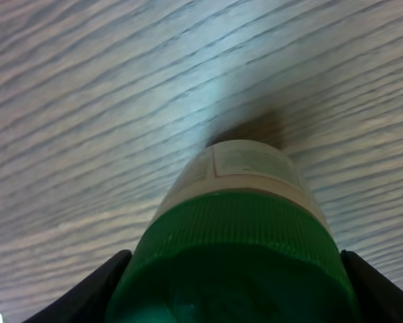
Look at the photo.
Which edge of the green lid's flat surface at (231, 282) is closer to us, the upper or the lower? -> the upper edge
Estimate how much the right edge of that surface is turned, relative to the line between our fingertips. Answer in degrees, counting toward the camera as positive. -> -3
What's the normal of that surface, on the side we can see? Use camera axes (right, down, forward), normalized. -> x=-0.09, y=0.17, z=-0.98
